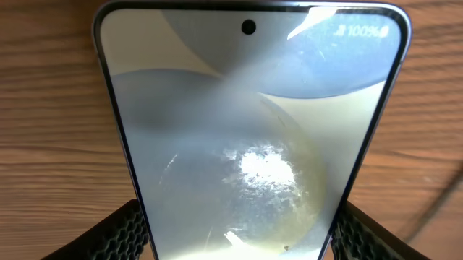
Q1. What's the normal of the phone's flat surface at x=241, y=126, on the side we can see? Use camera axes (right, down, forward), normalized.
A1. x=-0.01, y=0.46, z=-0.89

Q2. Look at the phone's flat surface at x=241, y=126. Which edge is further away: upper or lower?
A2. the lower edge

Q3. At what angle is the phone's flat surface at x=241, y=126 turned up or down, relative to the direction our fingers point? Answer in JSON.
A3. {"direction": "down", "degrees": 1}

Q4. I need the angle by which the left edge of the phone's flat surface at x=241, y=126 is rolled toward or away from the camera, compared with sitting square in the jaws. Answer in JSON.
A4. {"direction": "none", "degrees": 0}

